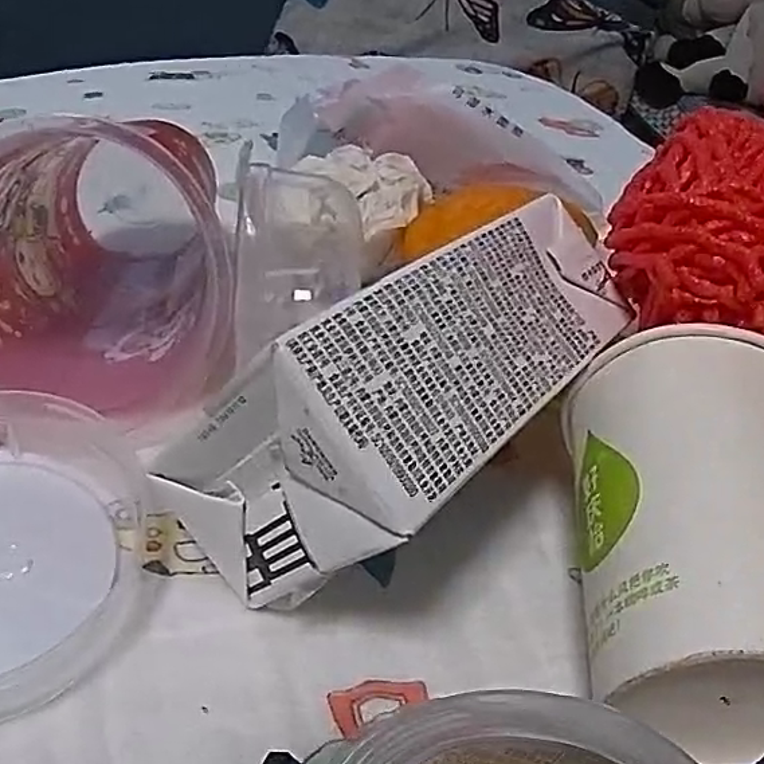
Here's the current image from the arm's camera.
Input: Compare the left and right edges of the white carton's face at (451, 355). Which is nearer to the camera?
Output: Left.
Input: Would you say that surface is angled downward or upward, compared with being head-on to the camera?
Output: Up.
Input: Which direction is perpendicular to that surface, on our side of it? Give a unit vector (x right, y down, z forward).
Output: (0.58, -0.40, -0.71)
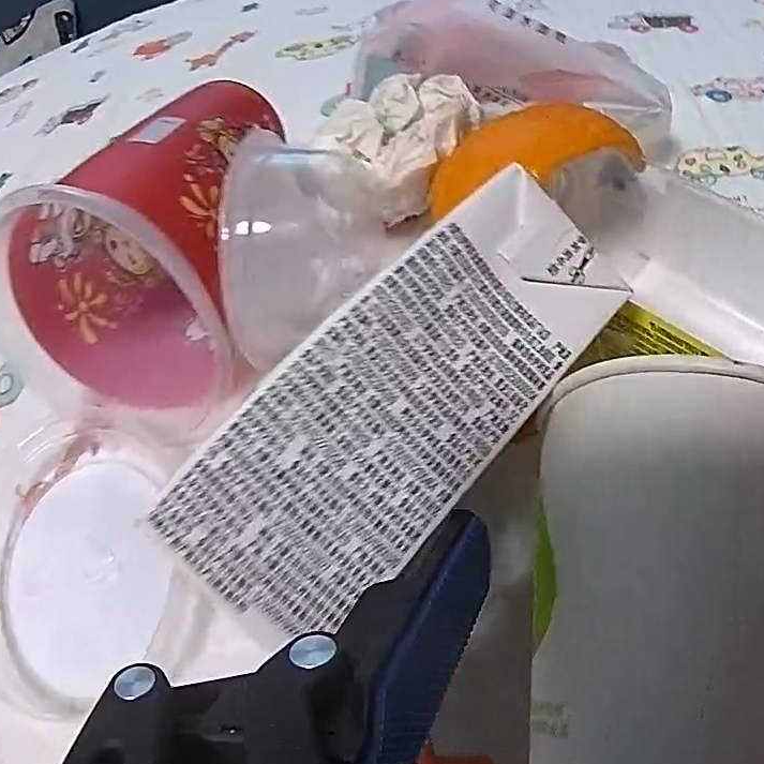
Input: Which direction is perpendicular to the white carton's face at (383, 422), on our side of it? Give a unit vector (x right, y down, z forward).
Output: (0.23, -0.19, -0.95)
